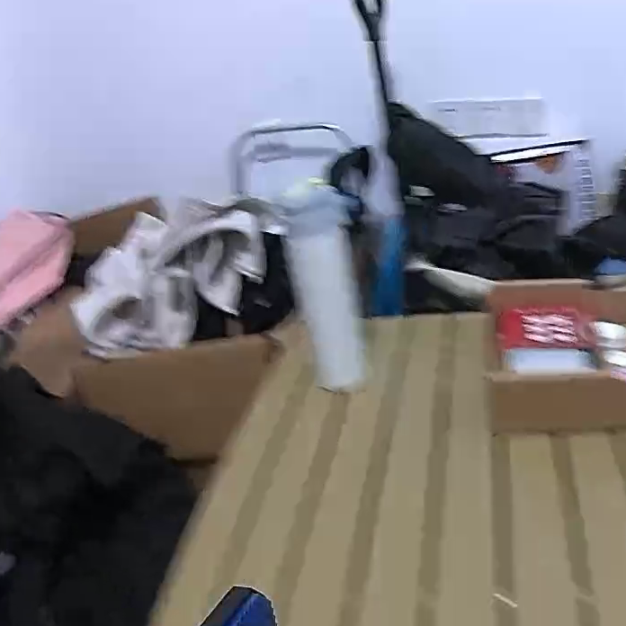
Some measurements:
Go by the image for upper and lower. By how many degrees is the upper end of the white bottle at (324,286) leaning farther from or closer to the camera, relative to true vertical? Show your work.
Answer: Ends: upper (307,180); lower (346,391)
Axis, lower to upper (right, down, forward): x=-0.20, y=-0.89, z=-0.41
Up: x=-0.21, y=-0.88, z=-0.42
Result: 1° farther
